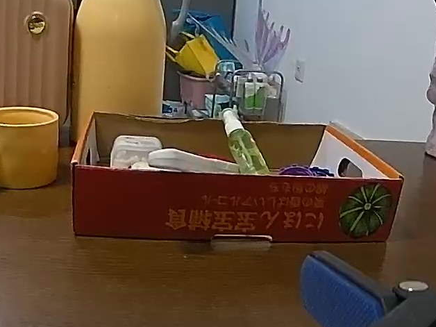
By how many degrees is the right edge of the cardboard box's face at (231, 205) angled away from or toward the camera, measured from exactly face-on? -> away by 11 degrees
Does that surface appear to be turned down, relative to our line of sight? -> yep
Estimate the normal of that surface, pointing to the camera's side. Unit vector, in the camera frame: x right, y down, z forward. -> x=0.15, y=0.36, z=-0.92
